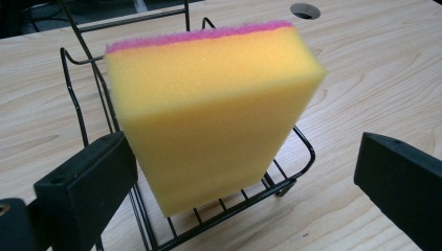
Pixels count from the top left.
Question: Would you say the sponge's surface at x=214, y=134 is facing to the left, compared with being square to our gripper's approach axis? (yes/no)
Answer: no

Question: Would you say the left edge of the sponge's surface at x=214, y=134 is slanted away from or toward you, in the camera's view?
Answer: toward

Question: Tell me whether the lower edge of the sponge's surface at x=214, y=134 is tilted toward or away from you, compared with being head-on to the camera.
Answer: away

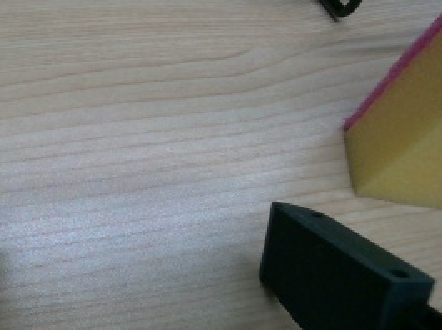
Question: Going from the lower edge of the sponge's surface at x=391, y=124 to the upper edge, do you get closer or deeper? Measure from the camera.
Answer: deeper

